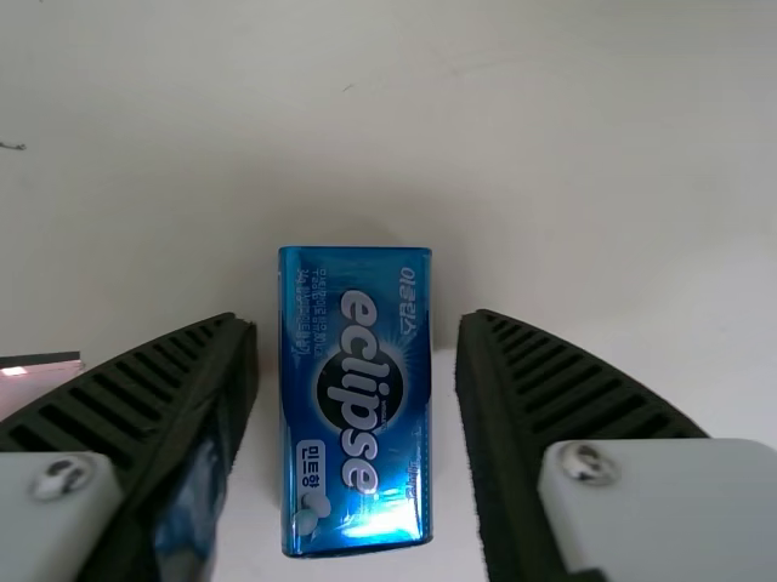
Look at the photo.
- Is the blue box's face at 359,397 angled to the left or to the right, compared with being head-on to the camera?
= right
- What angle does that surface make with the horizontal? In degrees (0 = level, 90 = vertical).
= 2°
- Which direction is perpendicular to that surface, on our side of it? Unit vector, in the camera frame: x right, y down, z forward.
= (0.21, 0.02, -0.98)
